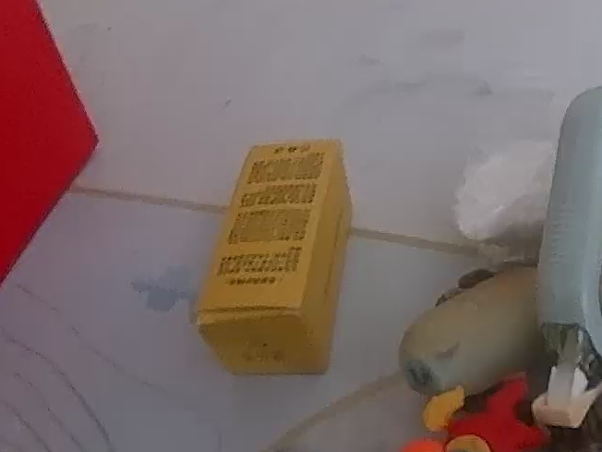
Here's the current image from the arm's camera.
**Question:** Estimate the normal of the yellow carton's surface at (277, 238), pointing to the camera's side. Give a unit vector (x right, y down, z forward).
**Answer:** [-0.23, -0.70, -0.68]

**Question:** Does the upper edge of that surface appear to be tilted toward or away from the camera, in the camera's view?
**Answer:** Away from the camera

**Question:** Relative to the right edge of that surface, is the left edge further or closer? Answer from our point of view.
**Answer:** Further

